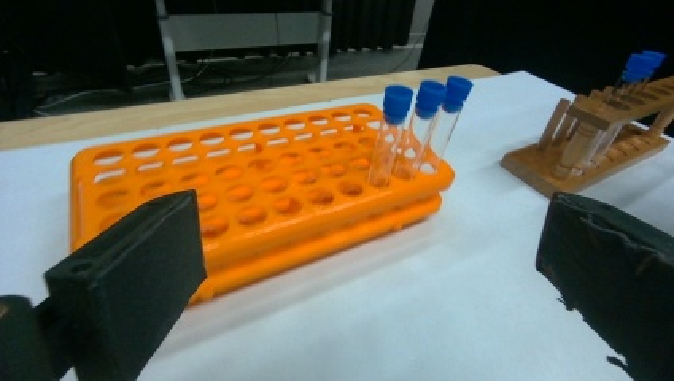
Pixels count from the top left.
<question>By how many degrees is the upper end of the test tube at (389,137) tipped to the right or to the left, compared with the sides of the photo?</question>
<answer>To the right by 15°.</answer>
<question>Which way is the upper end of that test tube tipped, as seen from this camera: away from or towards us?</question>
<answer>Towards us.</answer>
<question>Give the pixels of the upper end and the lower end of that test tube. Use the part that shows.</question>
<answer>(402,85) and (376,186)</answer>
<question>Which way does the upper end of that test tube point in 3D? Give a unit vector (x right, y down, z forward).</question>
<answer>x=0.10, y=-0.69, z=-0.72</answer>
